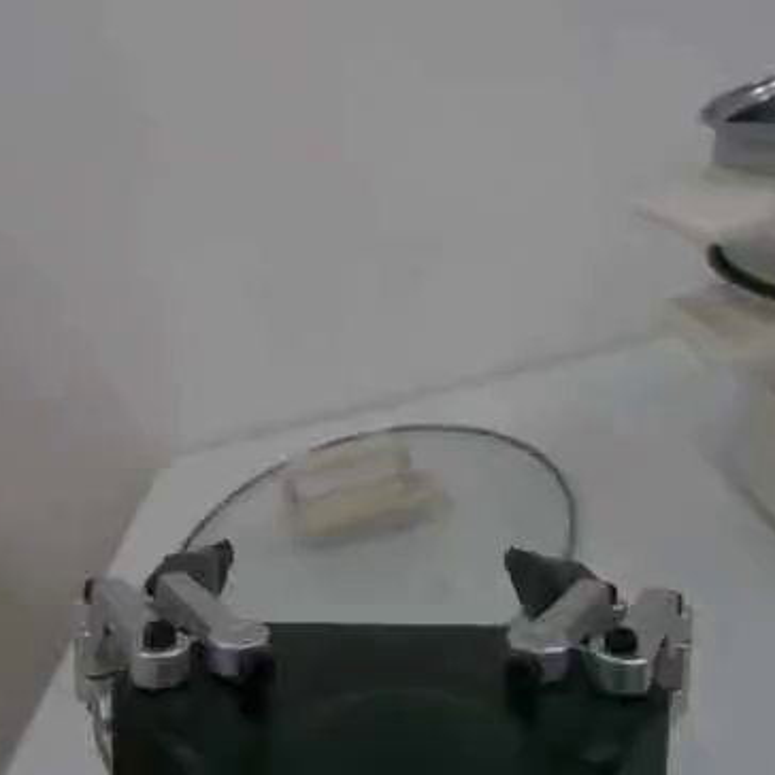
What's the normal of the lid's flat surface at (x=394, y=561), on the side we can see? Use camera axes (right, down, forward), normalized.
[-0.25, -0.87, -0.42]
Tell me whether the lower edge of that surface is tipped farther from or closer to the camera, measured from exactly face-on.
closer
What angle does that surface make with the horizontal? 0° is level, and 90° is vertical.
1 degree
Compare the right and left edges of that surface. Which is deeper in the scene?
left
